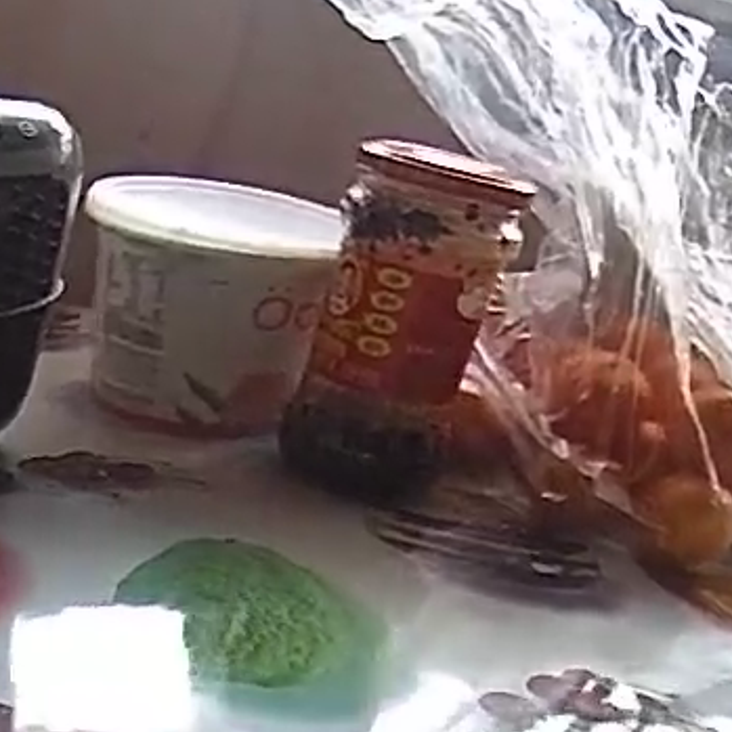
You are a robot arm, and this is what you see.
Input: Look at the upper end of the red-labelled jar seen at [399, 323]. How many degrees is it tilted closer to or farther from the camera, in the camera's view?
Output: 14 degrees closer to the camera
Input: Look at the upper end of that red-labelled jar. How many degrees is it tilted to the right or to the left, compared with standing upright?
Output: 0 degrees
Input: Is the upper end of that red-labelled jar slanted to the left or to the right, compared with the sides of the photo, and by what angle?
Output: 17 degrees to the right
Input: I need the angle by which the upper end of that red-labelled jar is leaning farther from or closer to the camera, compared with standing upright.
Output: 2 degrees farther from the camera
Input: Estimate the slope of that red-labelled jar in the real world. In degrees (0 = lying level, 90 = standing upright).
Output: 88 degrees
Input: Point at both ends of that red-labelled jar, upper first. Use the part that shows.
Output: [455, 151] and [347, 497]
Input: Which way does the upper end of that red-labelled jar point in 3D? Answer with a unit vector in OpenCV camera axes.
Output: (0.25, -0.93, -0.27)
